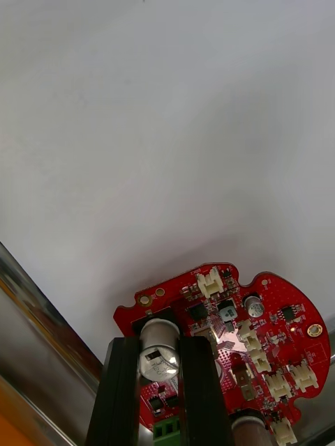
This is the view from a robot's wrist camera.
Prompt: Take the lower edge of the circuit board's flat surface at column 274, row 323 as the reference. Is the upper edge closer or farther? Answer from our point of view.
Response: Closer.

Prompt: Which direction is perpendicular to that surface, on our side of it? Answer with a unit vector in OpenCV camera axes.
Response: (0.04, 0.08, -1.00)

